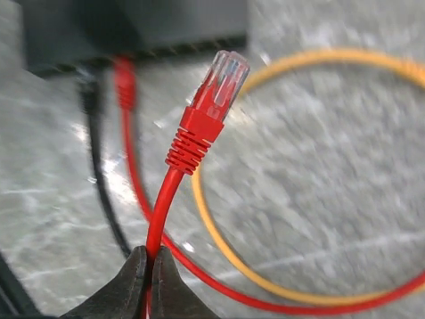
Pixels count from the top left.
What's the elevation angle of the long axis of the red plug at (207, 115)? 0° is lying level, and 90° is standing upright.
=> 6 degrees.
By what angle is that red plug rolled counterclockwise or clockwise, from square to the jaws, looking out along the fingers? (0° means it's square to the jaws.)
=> 32 degrees clockwise.
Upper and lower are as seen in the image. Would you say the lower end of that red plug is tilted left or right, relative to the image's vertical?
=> Left.
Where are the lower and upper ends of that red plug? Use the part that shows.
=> (177, 170) and (239, 54)
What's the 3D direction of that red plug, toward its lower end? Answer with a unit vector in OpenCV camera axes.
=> [-0.49, 0.87, 0.07]
